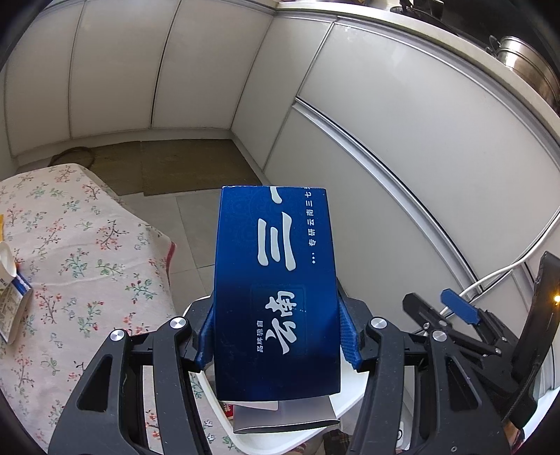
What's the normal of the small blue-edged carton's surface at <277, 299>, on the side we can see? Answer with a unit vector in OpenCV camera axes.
(0.16, -0.38, -0.91)

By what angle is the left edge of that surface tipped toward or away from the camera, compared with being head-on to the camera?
toward by 8 degrees

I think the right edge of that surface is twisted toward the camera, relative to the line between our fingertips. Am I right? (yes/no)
no

